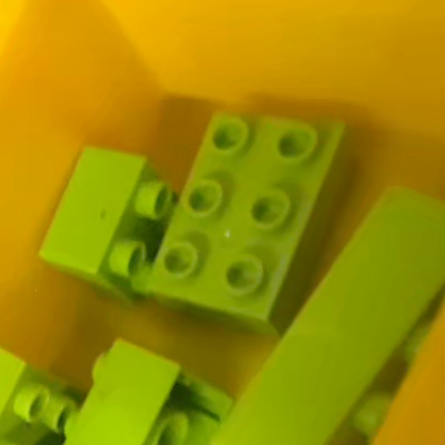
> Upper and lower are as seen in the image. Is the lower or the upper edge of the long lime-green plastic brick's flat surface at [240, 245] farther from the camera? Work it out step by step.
Normal (right, down, forward): [-0.26, -0.36, -0.90]
Result: upper
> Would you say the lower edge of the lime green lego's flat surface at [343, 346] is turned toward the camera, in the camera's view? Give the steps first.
Normal (right, down, forward): [-0.30, -0.37, -0.88]
Result: yes
